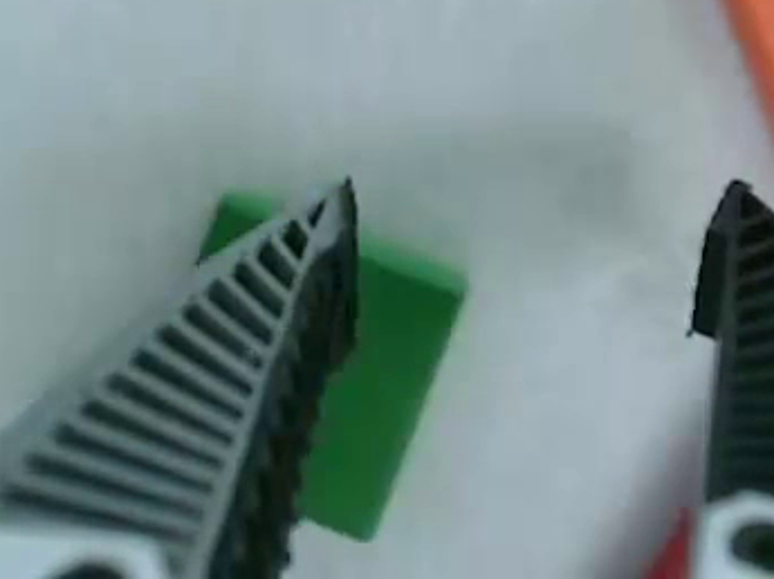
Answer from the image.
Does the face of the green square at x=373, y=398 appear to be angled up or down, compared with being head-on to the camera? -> down
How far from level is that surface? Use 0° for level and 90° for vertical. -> 2 deg
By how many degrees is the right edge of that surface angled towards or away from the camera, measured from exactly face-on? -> towards by 3 deg
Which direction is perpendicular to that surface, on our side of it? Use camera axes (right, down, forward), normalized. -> [-0.04, 0.20, -0.98]
